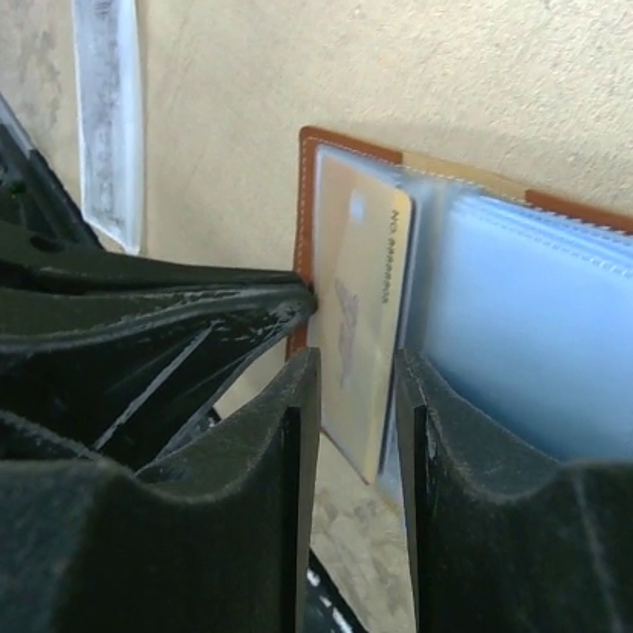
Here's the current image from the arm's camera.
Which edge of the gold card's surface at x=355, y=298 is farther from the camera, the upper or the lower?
the lower edge
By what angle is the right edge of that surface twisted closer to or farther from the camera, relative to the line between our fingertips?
closer to the camera by 58°
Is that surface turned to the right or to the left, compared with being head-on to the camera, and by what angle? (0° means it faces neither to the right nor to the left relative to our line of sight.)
to the left by 60°
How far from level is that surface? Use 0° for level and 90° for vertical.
12°
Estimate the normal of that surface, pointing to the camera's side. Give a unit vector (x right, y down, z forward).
x=-0.89, y=0.15, z=-0.44
